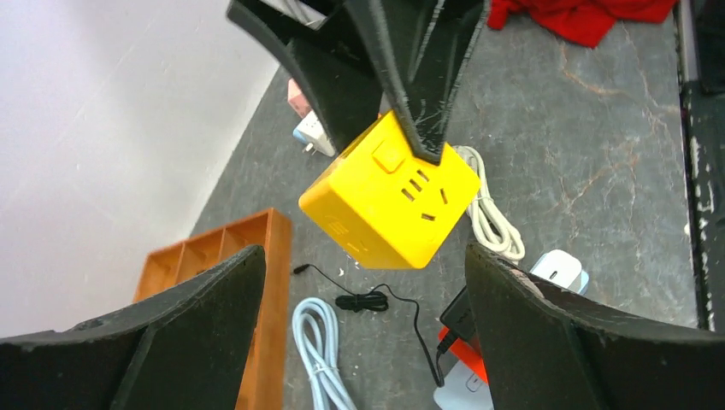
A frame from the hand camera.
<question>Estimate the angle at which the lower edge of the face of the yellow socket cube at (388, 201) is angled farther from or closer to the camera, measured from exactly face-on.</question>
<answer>closer by 7°</answer>
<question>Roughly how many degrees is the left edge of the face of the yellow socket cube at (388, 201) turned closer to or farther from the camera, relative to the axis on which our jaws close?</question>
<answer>closer by 23°</answer>
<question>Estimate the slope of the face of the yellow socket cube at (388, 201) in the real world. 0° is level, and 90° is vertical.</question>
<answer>56°</answer>
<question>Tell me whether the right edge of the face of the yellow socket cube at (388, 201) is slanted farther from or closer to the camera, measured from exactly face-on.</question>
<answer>farther</answer>
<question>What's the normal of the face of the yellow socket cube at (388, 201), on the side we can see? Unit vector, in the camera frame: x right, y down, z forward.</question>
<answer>(0.38, -0.10, -0.92)</answer>
